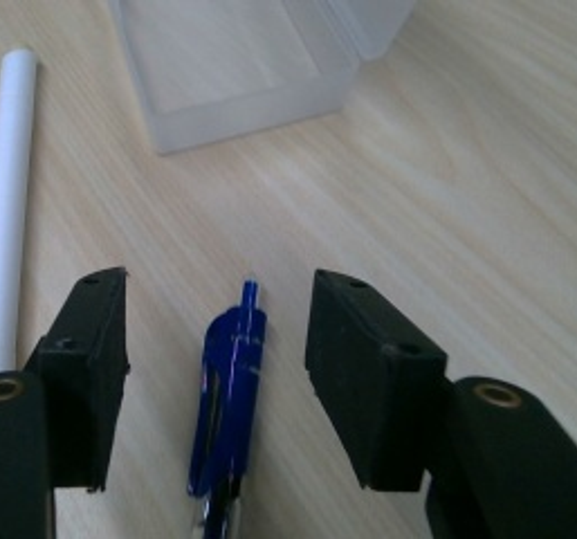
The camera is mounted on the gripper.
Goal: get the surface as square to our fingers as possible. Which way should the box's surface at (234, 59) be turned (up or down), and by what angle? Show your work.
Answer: Normal (right, down, forward): (0.15, -0.40, -0.90)
Fingers: (-0.23, -0.31, 0.92)
Result: Turn it 42° down.
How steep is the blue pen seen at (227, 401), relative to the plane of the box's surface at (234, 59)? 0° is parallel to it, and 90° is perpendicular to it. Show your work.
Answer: Ends: lower (206, 538); upper (245, 278)
Axis, upper to lower (right, down, forward): (-0.11, 0.93, -0.35)
Other normal: (0.15, -0.40, -0.90)
Result: 4°.
